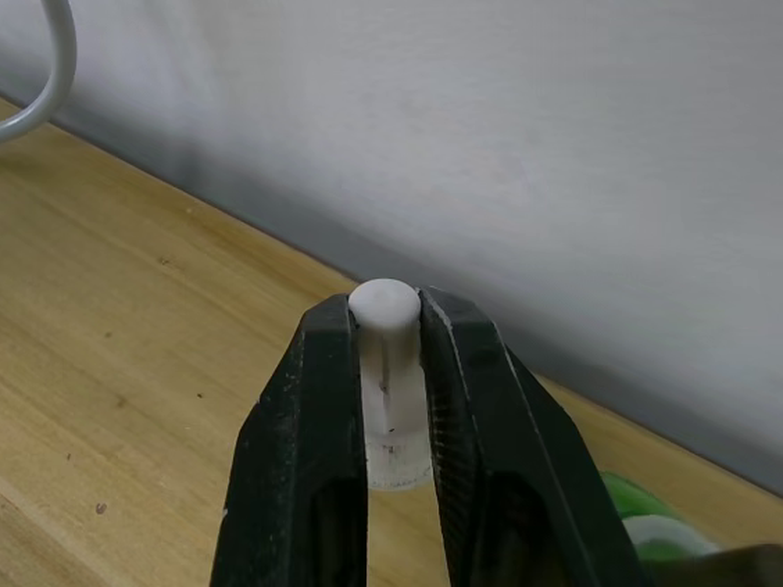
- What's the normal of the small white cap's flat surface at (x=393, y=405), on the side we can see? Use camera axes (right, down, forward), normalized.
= [0.14, 0.52, -0.84]
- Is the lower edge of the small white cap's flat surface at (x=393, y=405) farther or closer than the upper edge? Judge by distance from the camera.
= Farther
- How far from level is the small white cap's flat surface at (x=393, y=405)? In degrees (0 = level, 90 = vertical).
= 62°
